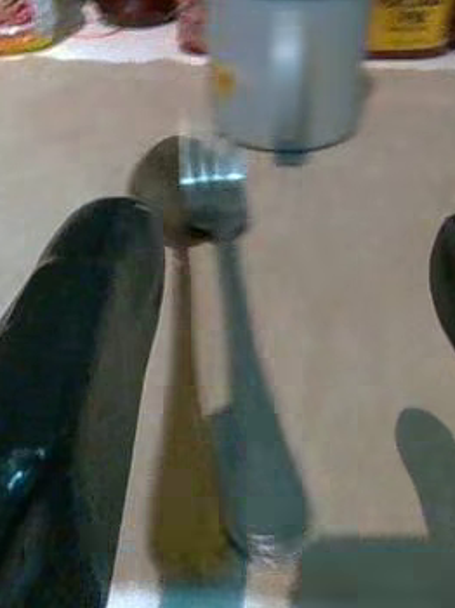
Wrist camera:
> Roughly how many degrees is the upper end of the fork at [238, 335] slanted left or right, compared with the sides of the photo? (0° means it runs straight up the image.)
8 degrees left
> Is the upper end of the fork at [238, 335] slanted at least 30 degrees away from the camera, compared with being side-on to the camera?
Yes
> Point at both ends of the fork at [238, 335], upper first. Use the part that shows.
[208, 132] and [272, 563]
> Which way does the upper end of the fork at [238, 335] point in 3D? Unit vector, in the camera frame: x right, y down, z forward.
x=-0.09, y=-0.67, z=0.74
